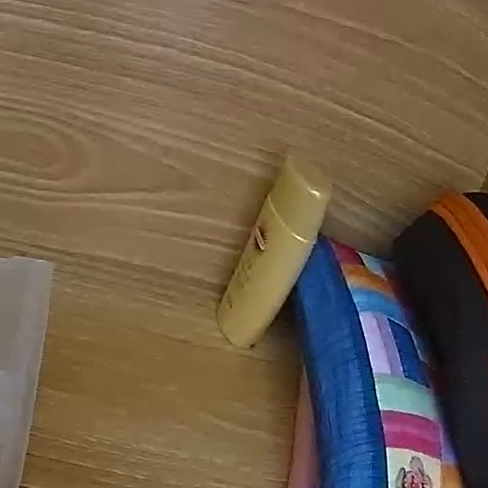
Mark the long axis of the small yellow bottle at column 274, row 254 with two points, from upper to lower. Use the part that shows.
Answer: column 313, row 165 and column 227, row 340
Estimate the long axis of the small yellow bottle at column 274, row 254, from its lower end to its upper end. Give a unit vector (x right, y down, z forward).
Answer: [0.40, -0.78, -0.49]
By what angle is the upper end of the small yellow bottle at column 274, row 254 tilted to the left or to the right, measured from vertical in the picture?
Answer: 26 degrees right
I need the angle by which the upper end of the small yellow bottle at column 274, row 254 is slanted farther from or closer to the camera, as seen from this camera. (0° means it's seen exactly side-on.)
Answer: 30 degrees closer
